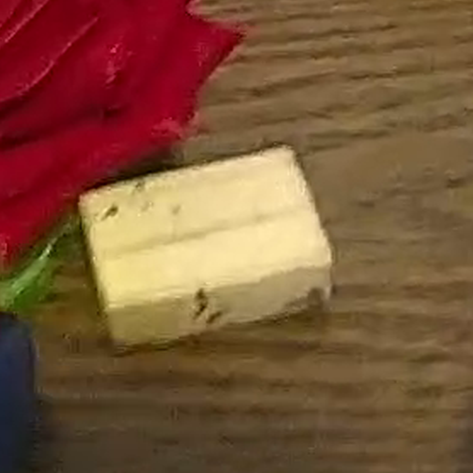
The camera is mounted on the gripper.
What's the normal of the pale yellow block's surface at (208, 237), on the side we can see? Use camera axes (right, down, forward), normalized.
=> [-0.05, -0.60, -0.80]
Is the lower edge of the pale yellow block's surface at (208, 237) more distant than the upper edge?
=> No
